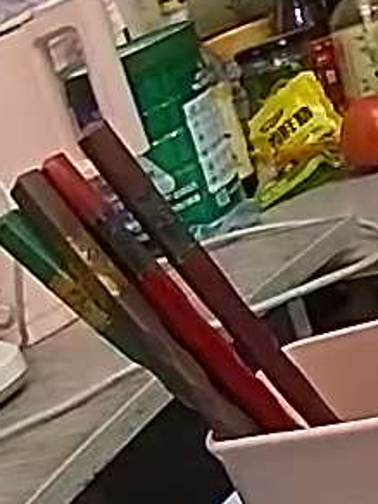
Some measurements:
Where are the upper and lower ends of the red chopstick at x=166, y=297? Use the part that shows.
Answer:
x=50, y=154 and x=289, y=438
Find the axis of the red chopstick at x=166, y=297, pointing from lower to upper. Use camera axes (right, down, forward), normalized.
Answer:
[-0.65, -0.76, -0.08]
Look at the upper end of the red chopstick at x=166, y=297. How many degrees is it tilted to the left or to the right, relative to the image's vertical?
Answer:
left by 40 degrees
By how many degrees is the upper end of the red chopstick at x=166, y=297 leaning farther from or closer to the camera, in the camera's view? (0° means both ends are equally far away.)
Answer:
closer by 6 degrees
